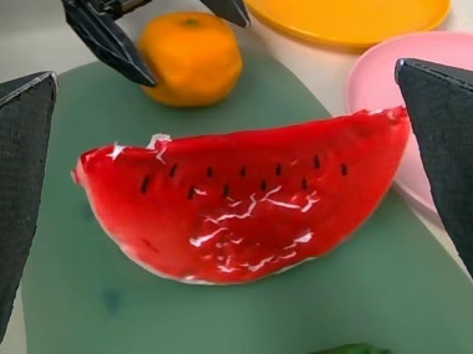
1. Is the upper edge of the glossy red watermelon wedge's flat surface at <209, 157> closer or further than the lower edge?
closer
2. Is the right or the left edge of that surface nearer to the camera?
left
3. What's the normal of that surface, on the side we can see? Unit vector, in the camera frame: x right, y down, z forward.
[0.33, 0.49, -0.81]
